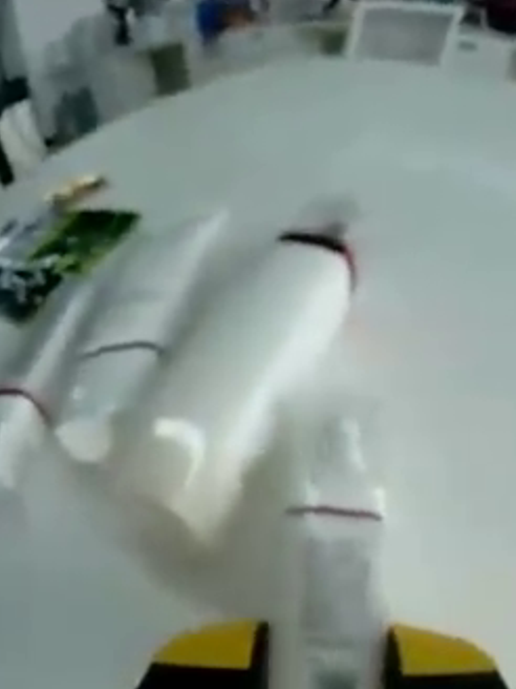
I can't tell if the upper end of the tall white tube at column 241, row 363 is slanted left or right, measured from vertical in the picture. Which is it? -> right
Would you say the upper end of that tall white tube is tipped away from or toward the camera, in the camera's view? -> away
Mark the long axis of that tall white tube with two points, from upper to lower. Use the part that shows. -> column 340, row 225 and column 150, row 507
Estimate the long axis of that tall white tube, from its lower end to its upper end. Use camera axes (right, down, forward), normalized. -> (0.46, -0.67, 0.58)
